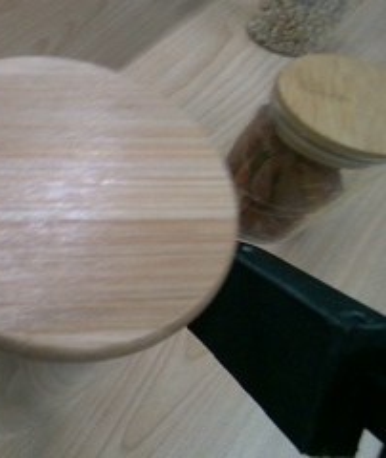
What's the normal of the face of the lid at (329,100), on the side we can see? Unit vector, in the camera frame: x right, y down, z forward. x=0.42, y=-0.49, z=-0.76
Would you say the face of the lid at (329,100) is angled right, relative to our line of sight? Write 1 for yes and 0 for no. 1
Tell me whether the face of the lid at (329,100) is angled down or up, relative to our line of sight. up
